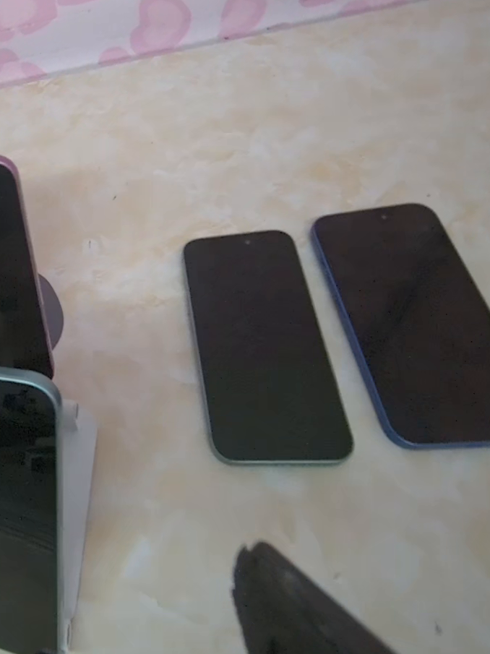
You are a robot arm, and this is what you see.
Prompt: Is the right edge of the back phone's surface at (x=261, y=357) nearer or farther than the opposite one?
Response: Farther

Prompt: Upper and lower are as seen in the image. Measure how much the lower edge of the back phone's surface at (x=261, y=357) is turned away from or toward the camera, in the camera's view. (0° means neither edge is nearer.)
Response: Toward the camera by 26 degrees

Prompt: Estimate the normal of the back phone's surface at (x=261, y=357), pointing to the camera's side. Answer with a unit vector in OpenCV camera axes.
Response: x=0.14, y=-0.48, z=-0.86

